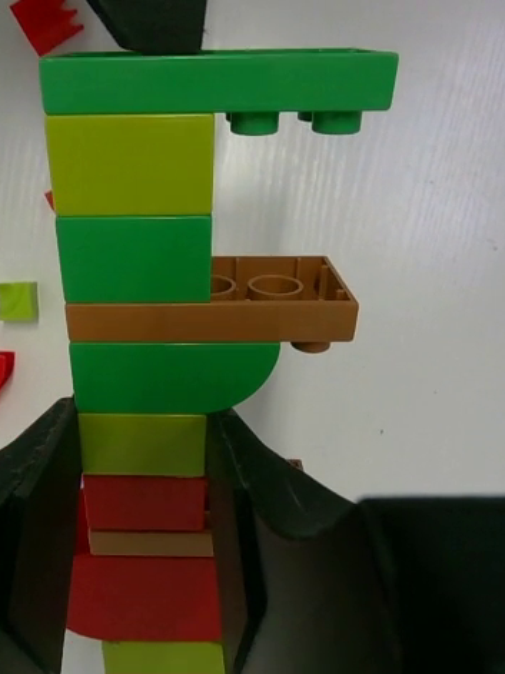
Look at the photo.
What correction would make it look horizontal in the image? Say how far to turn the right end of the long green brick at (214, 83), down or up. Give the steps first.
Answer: Ends: right (395, 79); left (41, 88)
Result: Turn it down by 1°.
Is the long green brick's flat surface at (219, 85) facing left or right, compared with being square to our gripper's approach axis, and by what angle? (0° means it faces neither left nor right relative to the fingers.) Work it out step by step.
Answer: Normal (right, down, forward): x=0.08, y=0.46, z=-0.89
Fingers: x=-0.10, y=-0.76, z=0.65
Result: Left by 3°.
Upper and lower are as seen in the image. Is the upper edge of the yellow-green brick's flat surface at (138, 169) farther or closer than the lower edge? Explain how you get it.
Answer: Normal (right, down, forward): x=0.10, y=0.49, z=-0.86
Result: Closer.
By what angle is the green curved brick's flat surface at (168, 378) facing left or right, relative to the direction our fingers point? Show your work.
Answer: Normal (right, down, forward): x=0.09, y=0.47, z=-0.88
Fingers: x=-0.10, y=-0.76, z=0.65
Result: Left by 3°.
